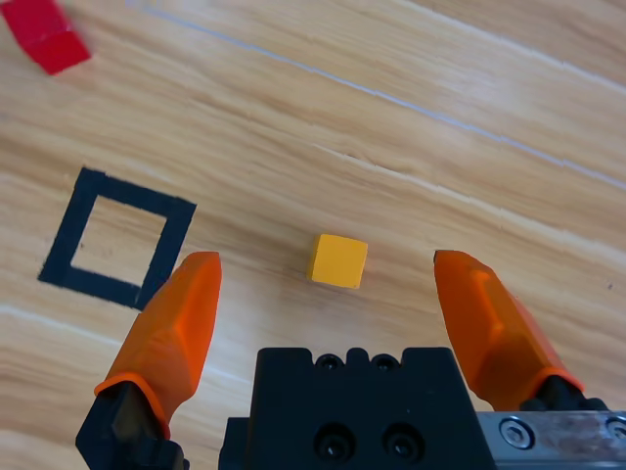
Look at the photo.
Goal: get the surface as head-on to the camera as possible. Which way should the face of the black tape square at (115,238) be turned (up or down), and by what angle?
turn it down by 6 degrees
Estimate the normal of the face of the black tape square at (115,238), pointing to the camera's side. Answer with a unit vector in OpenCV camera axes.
x=0.11, y=-0.10, z=-0.99
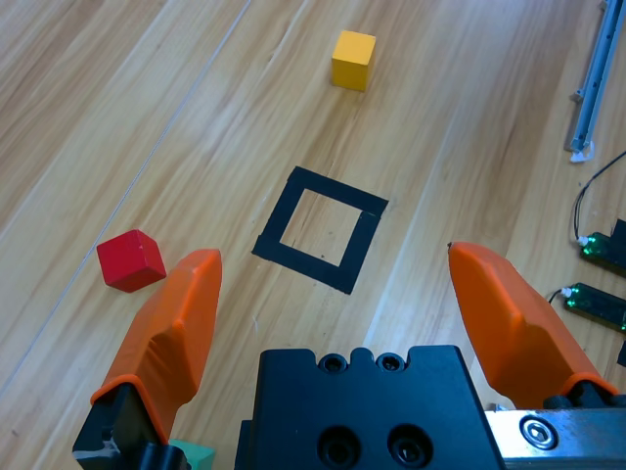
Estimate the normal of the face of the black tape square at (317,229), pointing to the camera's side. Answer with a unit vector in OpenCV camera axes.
x=-0.07, y=-0.33, z=-0.94
